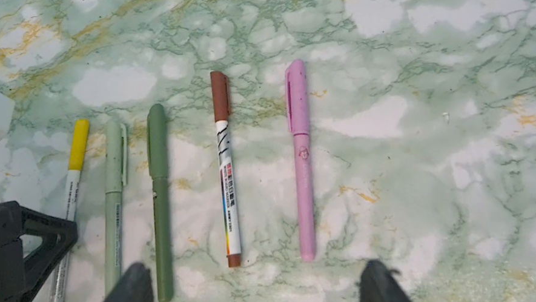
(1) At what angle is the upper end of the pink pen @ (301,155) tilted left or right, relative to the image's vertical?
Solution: left by 4°
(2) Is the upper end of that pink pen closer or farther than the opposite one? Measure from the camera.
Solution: farther
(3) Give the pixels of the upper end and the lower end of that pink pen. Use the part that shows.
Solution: (294,59) and (309,261)
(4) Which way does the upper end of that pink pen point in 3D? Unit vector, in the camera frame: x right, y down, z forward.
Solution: x=-0.04, y=-0.98, z=0.20
